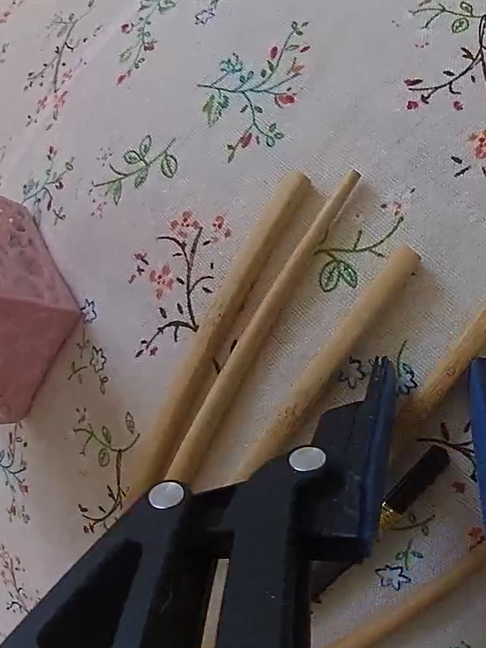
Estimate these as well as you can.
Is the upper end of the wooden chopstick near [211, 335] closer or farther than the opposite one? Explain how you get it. Ends: upper [300, 172]; lower [141, 503]
Axis, lower to upper (right, down, forward): (0.46, -0.87, -0.18)
Result: closer
